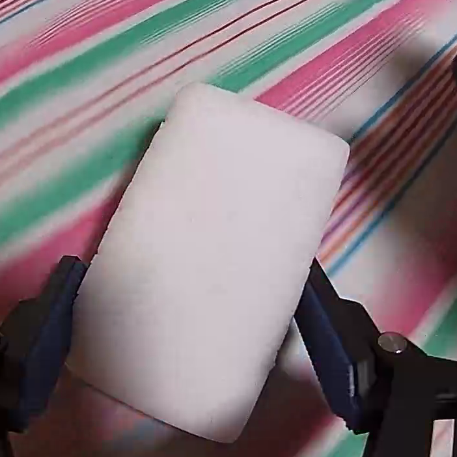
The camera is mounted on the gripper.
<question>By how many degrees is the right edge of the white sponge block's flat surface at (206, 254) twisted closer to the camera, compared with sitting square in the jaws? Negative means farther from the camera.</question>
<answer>2</answer>
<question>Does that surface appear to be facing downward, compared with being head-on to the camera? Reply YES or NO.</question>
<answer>NO</answer>
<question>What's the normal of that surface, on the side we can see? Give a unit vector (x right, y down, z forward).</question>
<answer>[0.08, -0.25, -0.97]</answer>
